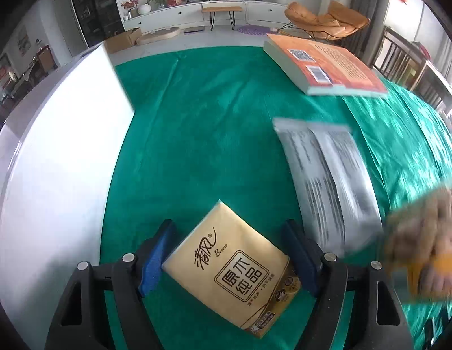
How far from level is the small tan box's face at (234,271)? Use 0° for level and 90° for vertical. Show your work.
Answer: Normal (right, down, forward): [-0.02, -0.45, -0.89]
Up: [-0.03, -0.45, -0.89]
Result: 1 deg
